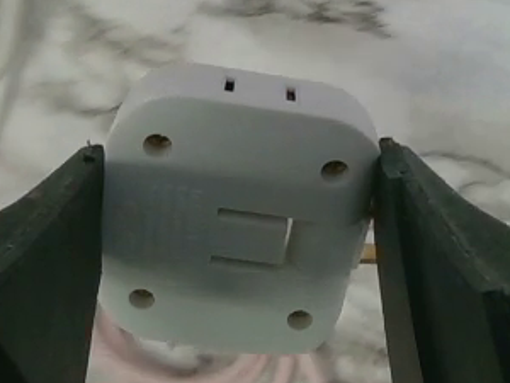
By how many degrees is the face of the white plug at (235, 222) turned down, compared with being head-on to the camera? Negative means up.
36

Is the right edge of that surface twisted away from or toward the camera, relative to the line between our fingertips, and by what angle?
0 degrees

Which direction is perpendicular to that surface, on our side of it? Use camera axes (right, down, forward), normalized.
[-0.03, 0.54, -0.84]

